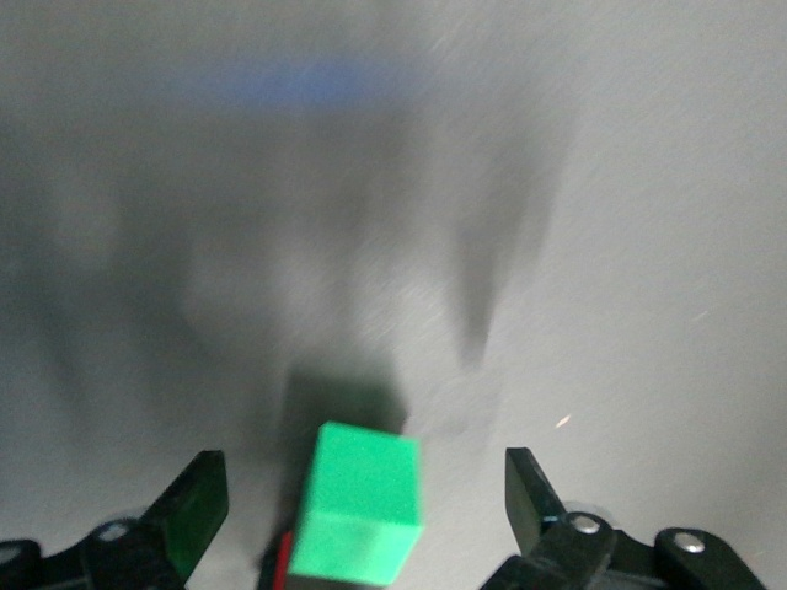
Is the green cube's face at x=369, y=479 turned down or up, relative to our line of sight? Up.
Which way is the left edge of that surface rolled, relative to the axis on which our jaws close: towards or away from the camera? Towards the camera.
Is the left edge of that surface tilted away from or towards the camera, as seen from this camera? Towards the camera.
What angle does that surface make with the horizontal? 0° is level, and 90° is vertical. 87 deg.
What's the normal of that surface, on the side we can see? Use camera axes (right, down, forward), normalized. x=0.25, y=-0.83, z=-0.50
